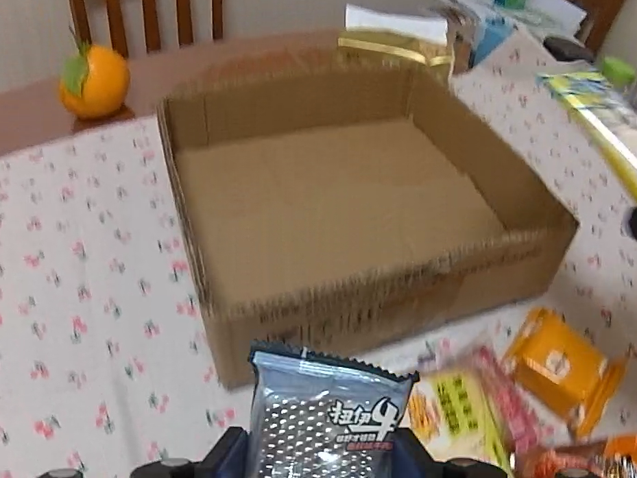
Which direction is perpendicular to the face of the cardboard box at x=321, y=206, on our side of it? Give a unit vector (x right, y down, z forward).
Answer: (0.06, -0.73, -0.68)
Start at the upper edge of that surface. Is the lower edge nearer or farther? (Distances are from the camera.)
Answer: Nearer
